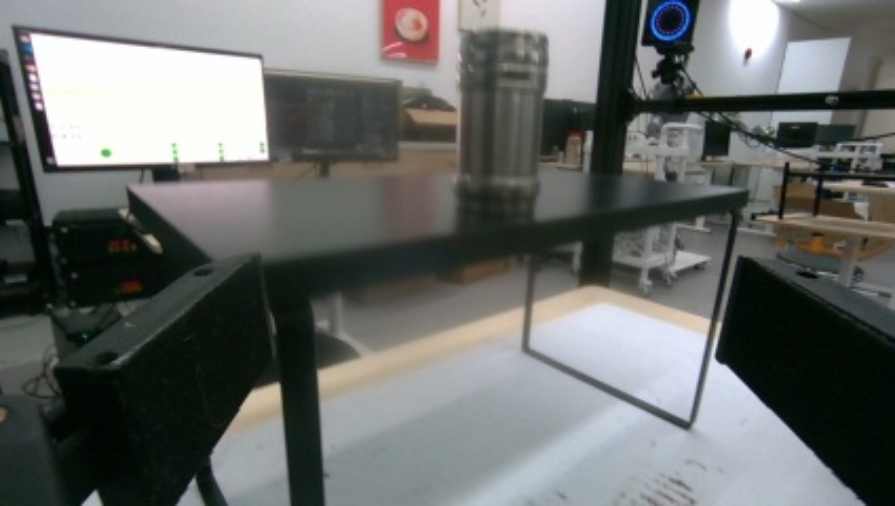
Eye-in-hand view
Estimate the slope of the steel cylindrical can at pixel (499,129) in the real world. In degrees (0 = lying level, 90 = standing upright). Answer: 88 deg
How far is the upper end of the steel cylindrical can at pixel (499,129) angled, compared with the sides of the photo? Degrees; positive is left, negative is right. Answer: -2
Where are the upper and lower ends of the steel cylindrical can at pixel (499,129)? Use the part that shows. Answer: (502,28) and (496,221)
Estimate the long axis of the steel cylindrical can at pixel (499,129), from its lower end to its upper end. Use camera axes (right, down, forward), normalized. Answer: (0.00, -0.97, -0.25)
